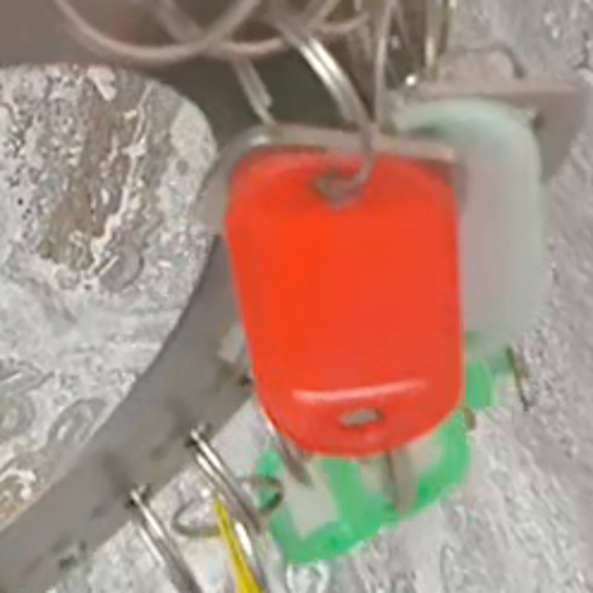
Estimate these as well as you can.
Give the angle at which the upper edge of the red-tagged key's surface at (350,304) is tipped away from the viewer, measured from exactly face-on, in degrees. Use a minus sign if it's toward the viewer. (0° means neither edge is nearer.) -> -37
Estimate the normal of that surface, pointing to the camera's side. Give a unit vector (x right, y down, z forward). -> x=0.08, y=0.60, z=-0.80
